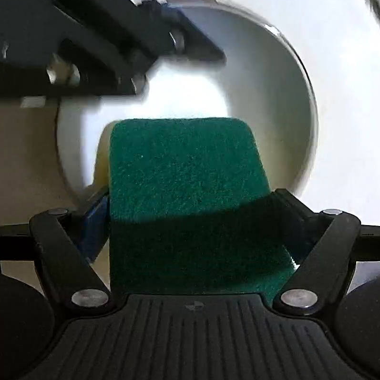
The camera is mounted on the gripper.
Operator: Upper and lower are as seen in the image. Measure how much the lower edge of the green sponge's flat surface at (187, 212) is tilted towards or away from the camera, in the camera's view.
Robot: towards by 25 degrees
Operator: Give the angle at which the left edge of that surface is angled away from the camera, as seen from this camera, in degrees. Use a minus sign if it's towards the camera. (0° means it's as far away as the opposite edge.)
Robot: -10
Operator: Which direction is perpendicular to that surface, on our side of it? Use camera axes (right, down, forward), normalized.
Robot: [0.17, -0.47, -0.87]
